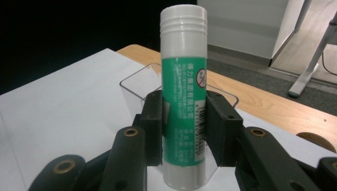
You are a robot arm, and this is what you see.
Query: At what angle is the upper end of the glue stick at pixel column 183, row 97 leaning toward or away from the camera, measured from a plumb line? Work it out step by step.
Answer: Ends: upper column 182, row 4; lower column 183, row 190
Axis, lower to upper (right, down, forward): [-0.01, -0.99, -0.11]
Up: [-0.06, -0.77, -0.64]
Result: 34° away.
